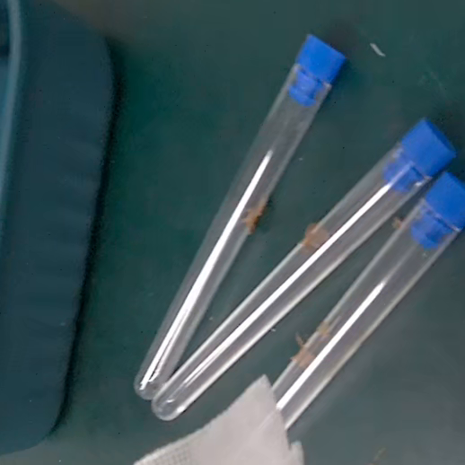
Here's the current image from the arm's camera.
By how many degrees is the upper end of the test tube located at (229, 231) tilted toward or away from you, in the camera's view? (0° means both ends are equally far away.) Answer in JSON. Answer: {"direction": "toward", "degrees": 15}
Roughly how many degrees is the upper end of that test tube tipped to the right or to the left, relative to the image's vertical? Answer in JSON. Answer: {"direction": "right", "degrees": 28}
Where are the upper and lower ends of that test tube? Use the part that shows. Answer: (328, 44) and (142, 397)
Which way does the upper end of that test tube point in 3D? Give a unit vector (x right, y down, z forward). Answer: (0.48, -0.84, -0.24)
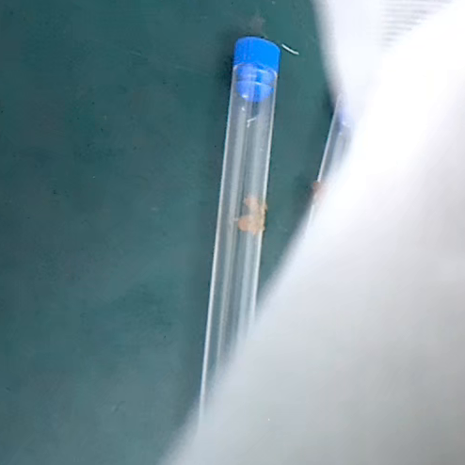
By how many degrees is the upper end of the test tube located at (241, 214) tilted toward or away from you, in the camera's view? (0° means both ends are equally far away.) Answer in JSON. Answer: {"direction": "away", "degrees": 11}
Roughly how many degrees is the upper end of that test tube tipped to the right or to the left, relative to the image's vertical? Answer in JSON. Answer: {"direction": "right", "degrees": 6}
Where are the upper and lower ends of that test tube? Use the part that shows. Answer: (260, 37) and (221, 398)
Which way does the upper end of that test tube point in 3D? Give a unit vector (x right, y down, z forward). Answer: (0.09, -0.98, 0.16)
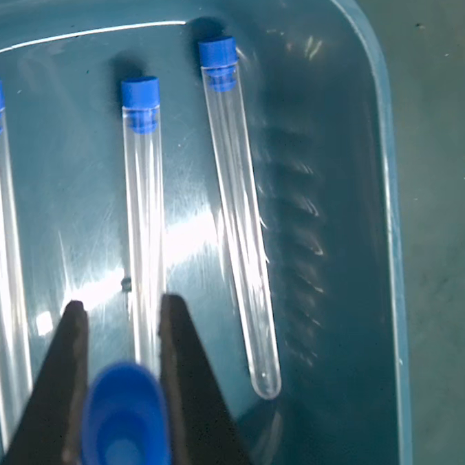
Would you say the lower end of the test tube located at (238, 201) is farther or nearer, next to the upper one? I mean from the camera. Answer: Farther
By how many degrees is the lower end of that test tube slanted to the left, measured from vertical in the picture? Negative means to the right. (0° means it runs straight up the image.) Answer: -9
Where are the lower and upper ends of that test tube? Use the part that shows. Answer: (268, 399) and (213, 38)
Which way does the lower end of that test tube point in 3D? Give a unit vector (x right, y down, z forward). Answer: (0.12, 0.86, 0.50)
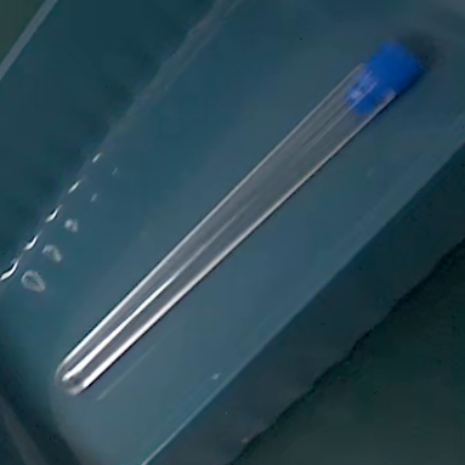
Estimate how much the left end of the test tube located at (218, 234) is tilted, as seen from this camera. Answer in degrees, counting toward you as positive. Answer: -5
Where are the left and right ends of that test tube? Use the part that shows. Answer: (61, 386) and (408, 49)
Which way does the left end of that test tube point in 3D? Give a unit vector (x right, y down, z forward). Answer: (-0.71, 0.70, 0.06)
